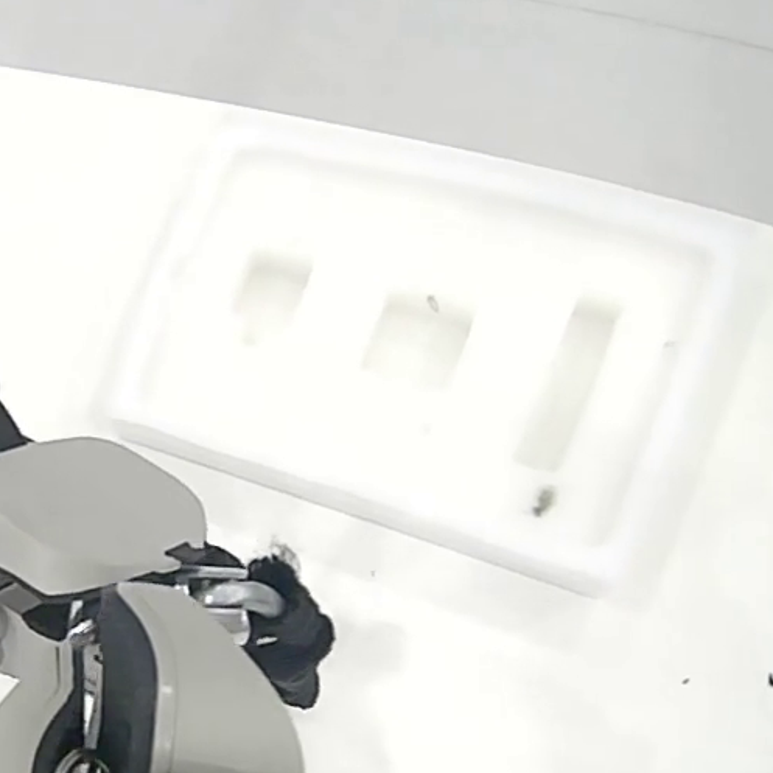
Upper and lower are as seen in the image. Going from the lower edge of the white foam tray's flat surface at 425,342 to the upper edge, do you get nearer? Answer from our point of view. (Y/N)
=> N
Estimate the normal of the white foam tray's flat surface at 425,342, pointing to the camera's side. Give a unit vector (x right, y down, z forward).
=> [0.06, -0.38, -0.92]
